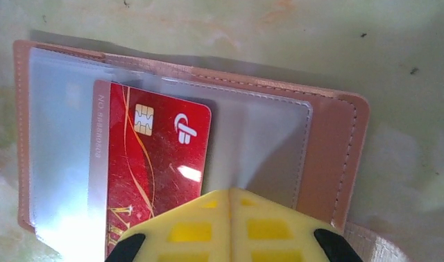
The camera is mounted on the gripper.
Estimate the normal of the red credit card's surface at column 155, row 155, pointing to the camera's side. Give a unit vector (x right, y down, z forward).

(-0.38, 0.21, -0.90)

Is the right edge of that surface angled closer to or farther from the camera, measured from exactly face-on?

closer to the camera

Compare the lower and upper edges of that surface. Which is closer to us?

the upper edge

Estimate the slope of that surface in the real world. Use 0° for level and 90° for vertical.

2 degrees

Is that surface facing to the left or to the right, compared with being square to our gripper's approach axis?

to the left

